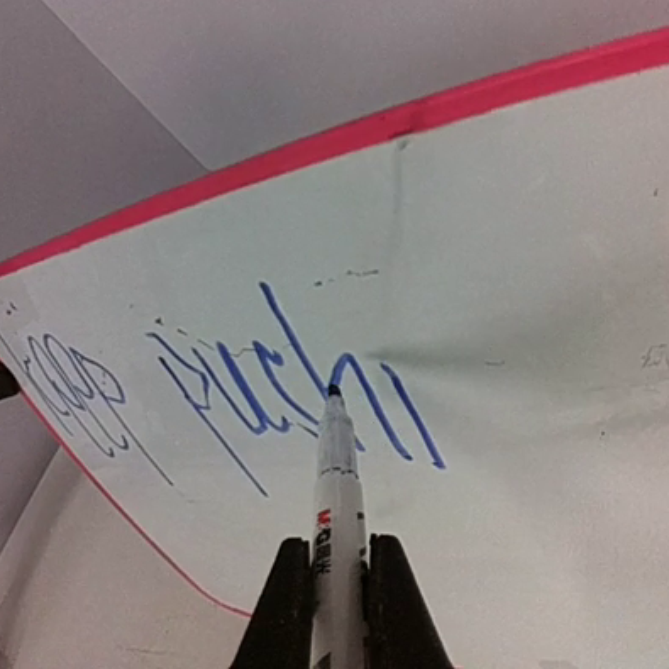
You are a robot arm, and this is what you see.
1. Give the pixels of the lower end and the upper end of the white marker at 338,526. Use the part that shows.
339,668 and 337,385
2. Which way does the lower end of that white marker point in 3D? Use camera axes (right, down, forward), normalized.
(0.00, 0.28, -0.96)
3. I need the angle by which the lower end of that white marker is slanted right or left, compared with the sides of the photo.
0°
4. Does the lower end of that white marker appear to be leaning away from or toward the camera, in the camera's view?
toward
